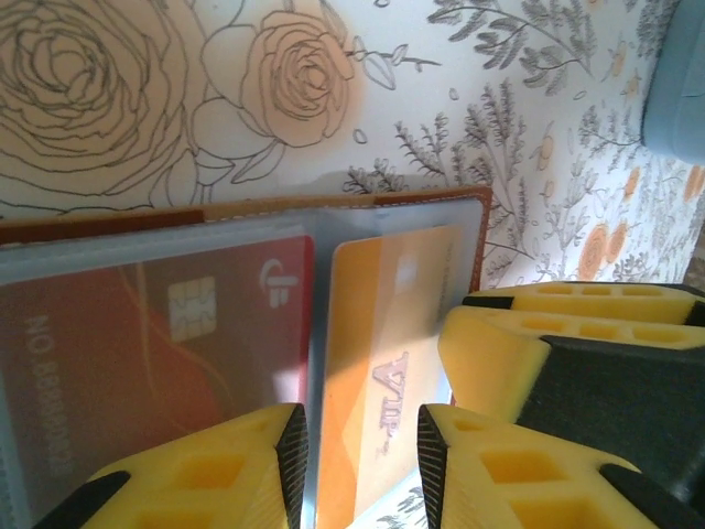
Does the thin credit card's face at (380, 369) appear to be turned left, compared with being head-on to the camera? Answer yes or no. No.
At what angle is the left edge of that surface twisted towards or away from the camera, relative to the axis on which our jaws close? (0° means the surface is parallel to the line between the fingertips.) Towards the camera by 46°.
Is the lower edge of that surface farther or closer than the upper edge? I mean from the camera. Farther.
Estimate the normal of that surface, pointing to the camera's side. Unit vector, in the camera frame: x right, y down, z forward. (0.72, 0.26, -0.65)
